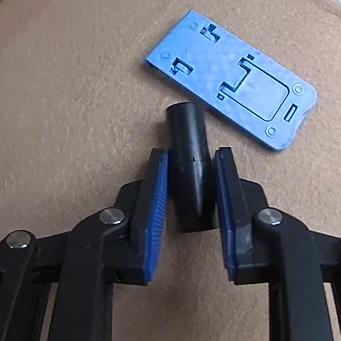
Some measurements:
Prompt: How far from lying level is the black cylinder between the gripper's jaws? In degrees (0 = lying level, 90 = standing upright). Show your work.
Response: Ends: upper x=185, y=102; lower x=195, y=232
Axis, lower to upper (right, down, forward): (-0.06, -0.99, 0.15)
Up: (-0.10, -0.19, -0.98)
Result: 3°

